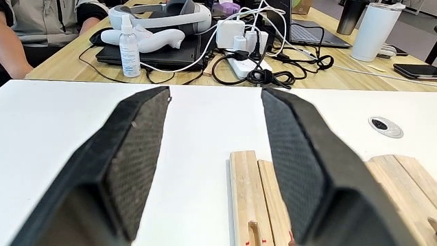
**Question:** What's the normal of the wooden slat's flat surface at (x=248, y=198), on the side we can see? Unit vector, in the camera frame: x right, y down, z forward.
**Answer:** [0.05, -0.74, -0.67]

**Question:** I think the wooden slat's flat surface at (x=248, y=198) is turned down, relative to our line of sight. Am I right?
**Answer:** No

